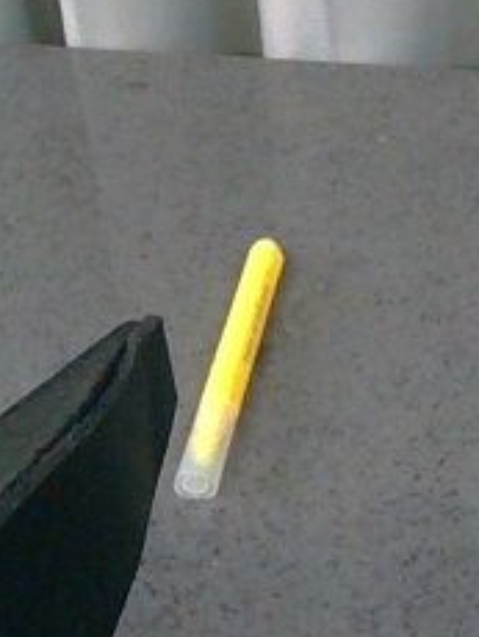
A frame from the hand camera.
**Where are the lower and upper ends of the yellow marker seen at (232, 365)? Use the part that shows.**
(189, 498) and (272, 240)

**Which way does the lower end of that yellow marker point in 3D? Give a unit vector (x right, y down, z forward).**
x=-0.22, y=0.69, z=-0.69

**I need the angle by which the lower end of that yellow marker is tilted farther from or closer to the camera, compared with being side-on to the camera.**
closer to the camera by 42°

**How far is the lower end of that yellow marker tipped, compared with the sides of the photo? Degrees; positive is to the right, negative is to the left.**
-18

